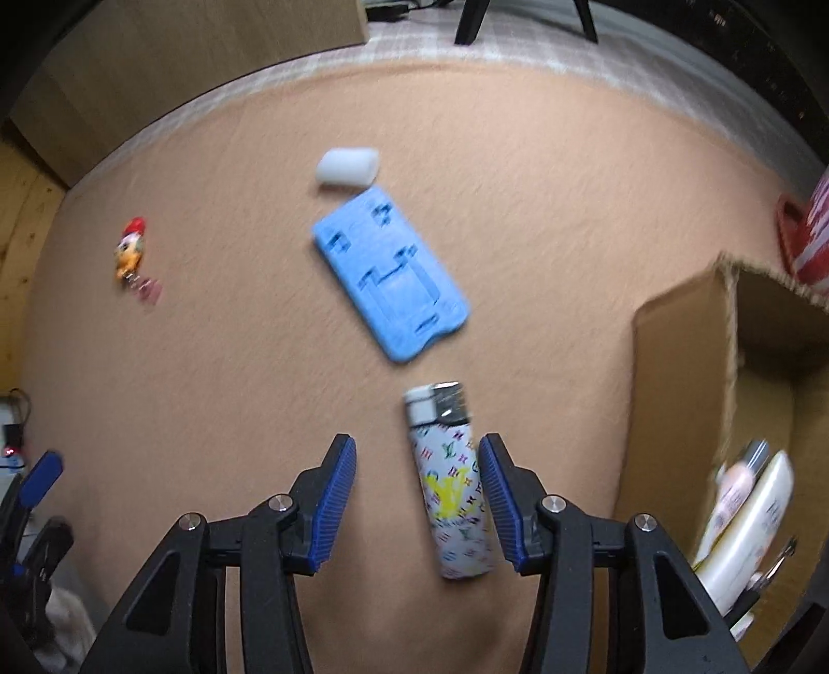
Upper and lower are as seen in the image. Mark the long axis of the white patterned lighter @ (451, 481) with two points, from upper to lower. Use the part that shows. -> (432, 384) and (468, 577)
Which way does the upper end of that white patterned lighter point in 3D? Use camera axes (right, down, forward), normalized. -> x=-0.19, y=-0.96, z=0.18
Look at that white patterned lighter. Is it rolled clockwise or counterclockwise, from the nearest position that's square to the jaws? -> CCW
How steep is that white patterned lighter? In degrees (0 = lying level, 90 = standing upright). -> 1°
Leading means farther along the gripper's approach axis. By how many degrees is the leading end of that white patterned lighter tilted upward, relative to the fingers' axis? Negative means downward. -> 69
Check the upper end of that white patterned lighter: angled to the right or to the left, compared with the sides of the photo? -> left
